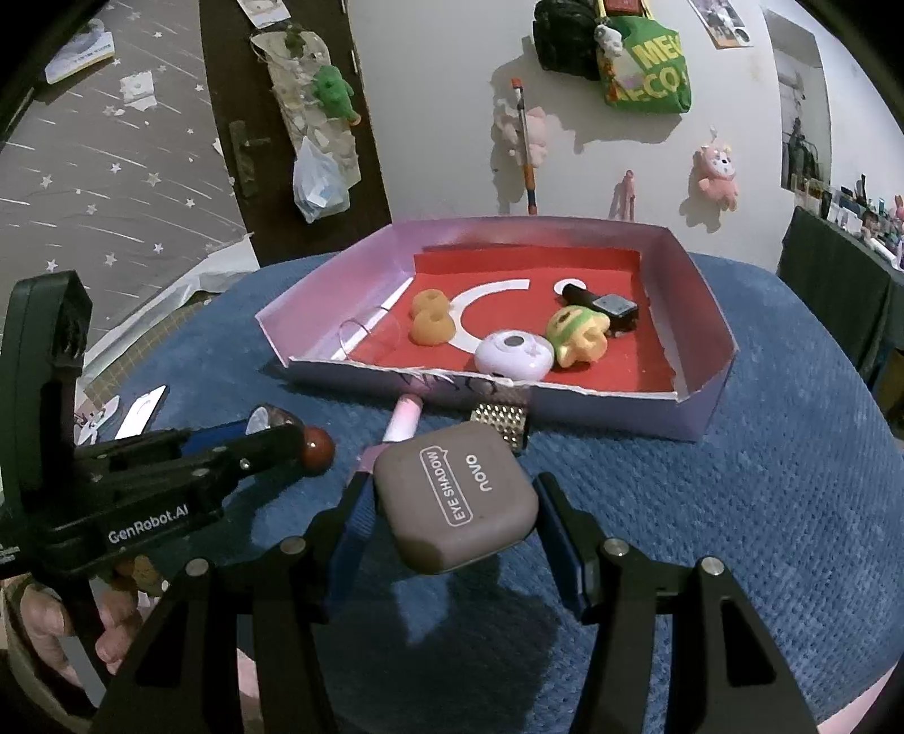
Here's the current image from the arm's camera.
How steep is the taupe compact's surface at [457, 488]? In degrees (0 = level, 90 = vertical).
10 degrees

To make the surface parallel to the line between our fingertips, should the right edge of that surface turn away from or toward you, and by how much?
Turn it 1 degree away from me

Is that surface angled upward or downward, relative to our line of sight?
Up

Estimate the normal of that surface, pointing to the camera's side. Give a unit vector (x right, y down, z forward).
x=-0.02, y=-0.71, z=-0.70

